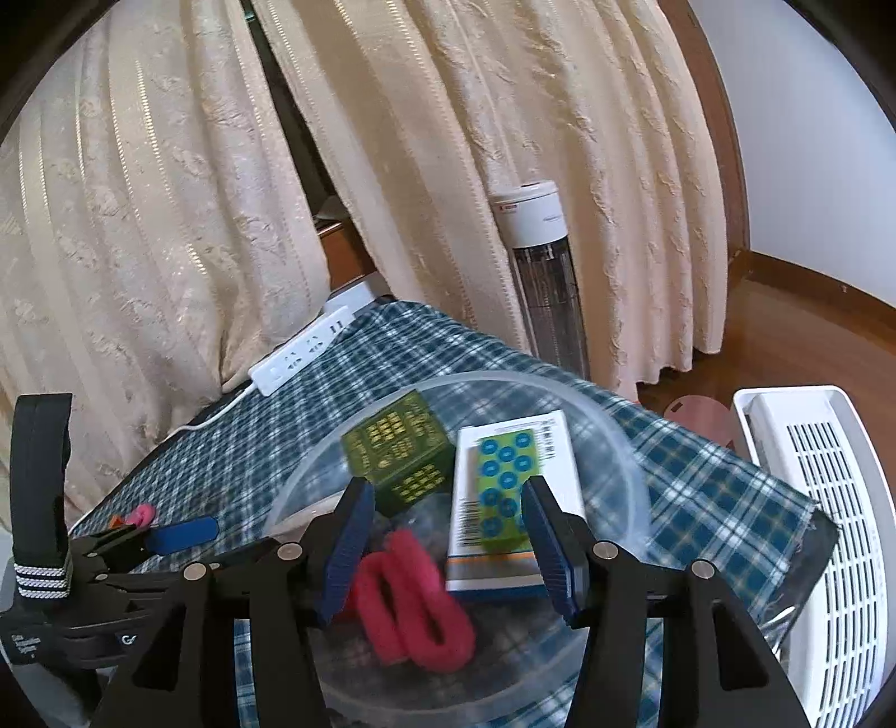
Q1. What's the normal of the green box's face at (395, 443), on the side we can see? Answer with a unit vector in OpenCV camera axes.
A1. x=-0.35, y=-0.74, z=-0.58

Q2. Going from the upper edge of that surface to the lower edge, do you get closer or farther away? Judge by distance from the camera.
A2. closer

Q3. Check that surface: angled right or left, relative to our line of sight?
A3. left

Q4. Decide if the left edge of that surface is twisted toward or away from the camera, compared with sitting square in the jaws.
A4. away

